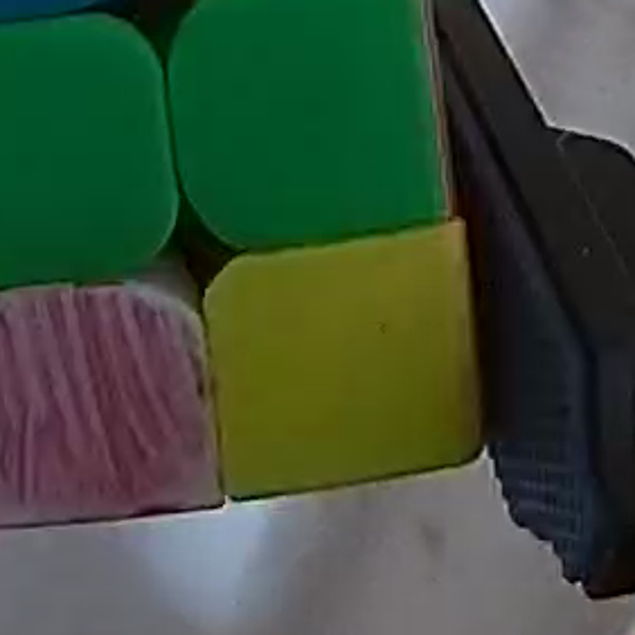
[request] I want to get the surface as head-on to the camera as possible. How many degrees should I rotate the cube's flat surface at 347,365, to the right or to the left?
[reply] turn it left by 9°
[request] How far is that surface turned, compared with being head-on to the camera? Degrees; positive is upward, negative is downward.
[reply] -15
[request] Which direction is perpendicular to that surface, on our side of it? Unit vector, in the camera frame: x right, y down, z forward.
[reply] x=0.13, y=0.22, z=-0.97
